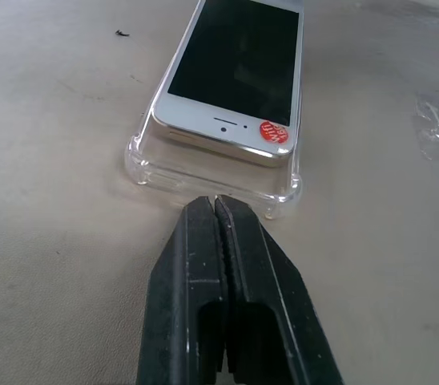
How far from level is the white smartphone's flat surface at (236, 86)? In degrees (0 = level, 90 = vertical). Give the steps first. Normal (right, down, forward): (0.20, -0.50, -0.84)
Up: (0.21, -0.58, -0.78)
Result: 6 deg
